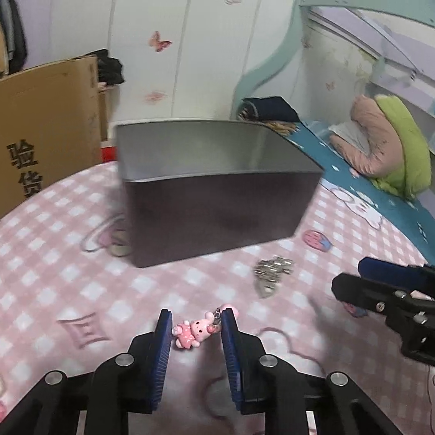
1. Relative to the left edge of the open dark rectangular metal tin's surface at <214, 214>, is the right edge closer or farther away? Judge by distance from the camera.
farther away
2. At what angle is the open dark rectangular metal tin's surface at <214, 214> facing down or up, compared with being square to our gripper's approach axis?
down by 37°
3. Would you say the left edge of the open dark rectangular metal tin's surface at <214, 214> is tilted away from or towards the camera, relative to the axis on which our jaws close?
towards
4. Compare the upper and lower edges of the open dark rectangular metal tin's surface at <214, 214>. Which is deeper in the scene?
lower
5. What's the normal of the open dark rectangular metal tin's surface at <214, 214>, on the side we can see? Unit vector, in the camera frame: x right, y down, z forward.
x=0.39, y=0.64, z=-0.66
